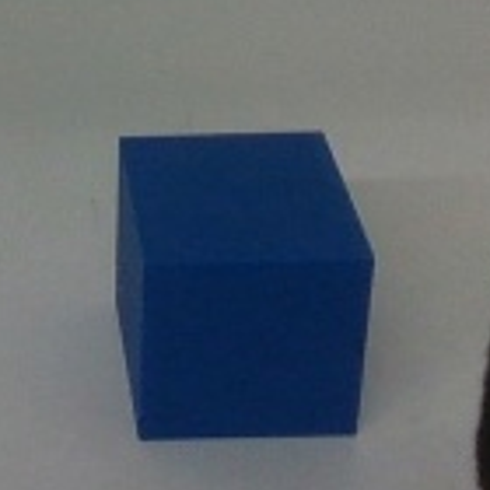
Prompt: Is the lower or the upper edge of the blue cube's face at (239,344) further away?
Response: lower

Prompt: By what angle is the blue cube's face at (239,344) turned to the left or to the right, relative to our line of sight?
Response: right by 15°

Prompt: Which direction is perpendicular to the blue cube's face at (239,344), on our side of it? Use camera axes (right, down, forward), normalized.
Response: [0.19, 0.63, -0.75]

